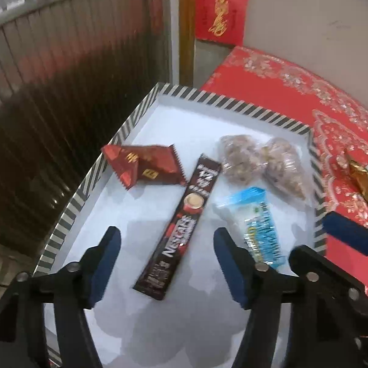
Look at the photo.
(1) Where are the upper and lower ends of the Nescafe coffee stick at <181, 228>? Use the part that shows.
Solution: <212, 158> and <147, 296>
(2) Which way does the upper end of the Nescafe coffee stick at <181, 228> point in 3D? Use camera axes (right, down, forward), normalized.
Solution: (0.39, -0.78, 0.48)
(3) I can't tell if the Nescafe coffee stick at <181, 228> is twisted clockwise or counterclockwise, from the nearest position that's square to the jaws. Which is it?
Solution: CW.
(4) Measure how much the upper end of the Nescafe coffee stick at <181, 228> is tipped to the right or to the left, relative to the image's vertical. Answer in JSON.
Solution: {"direction": "right", "degrees": 25}
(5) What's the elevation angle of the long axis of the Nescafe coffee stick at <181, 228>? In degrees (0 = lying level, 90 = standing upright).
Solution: 1 degree.
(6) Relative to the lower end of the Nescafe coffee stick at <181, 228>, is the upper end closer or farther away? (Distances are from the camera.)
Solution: Farther away.
